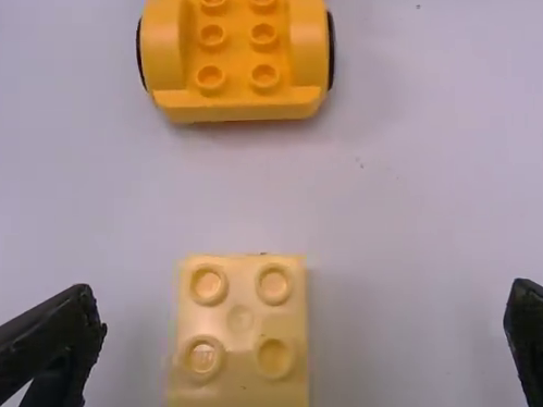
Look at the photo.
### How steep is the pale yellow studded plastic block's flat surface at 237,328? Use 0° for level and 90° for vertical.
5 deg.

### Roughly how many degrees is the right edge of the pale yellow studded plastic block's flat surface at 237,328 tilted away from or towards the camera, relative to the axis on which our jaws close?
7 deg away.

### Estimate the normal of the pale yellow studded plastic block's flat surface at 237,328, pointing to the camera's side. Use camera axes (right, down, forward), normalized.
[0.04, -0.26, -0.96]

